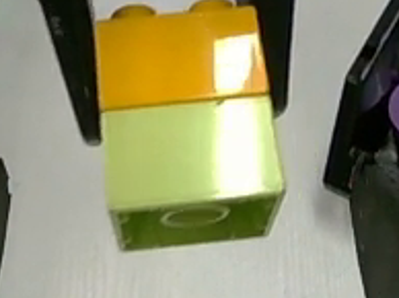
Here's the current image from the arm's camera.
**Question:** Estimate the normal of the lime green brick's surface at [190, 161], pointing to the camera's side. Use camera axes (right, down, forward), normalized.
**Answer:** x=0.04, y=-0.32, z=-0.95

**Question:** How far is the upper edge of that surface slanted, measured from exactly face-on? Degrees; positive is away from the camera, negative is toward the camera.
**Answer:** 18

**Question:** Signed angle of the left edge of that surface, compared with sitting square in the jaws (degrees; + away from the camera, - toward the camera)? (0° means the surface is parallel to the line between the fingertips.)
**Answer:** -2

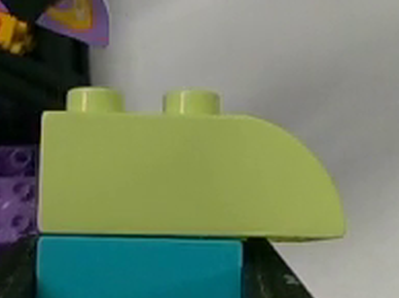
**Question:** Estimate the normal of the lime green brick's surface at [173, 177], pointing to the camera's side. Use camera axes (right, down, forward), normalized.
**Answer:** x=0.06, y=-0.12, z=-0.99

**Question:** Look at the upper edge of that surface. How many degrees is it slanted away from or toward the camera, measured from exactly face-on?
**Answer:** Away by 5°.

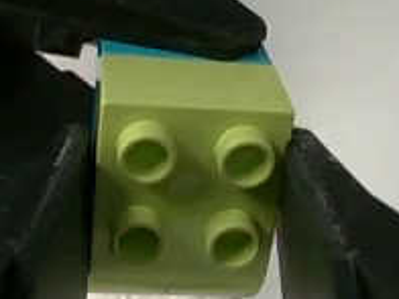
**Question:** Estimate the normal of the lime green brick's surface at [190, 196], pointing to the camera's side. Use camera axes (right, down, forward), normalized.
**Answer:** x=0.05, y=0.45, z=-0.89

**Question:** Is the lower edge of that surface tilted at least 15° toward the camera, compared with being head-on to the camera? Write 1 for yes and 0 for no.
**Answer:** 0

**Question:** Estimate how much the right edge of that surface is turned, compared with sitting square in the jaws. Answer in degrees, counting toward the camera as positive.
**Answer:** -3

